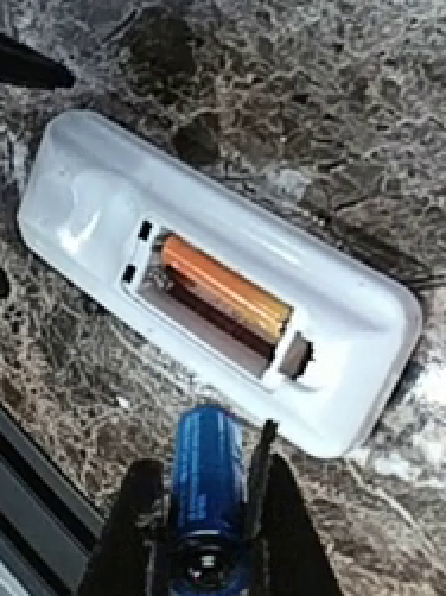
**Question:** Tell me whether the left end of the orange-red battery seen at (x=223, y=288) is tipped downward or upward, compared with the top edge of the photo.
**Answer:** up

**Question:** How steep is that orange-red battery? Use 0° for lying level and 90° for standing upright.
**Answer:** 0°

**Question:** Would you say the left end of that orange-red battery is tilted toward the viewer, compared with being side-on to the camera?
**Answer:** no

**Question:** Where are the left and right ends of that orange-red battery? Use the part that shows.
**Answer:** (x=159, y=247) and (x=287, y=328)

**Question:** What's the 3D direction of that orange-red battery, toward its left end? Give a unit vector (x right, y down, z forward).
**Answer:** (-0.75, -0.48, 0.44)

